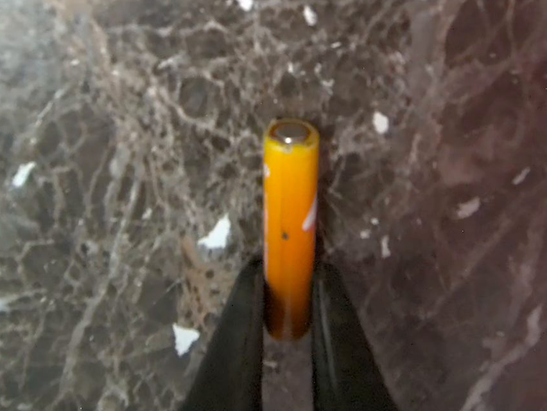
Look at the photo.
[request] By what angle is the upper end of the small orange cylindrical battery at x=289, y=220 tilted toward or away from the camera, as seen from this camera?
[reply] 41 degrees toward
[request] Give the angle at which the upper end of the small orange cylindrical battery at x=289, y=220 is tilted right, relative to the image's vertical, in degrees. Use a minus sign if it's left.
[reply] 1
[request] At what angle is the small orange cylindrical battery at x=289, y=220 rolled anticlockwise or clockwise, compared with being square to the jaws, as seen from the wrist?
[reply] 0 degrees
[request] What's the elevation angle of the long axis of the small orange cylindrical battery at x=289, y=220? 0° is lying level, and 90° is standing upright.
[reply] 1 degree
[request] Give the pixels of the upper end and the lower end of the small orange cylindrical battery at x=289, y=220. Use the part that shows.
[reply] x=291, y=119 and x=288, y=339
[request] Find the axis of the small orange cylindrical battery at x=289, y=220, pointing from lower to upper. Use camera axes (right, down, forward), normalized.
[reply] [0.00, -0.80, -0.61]
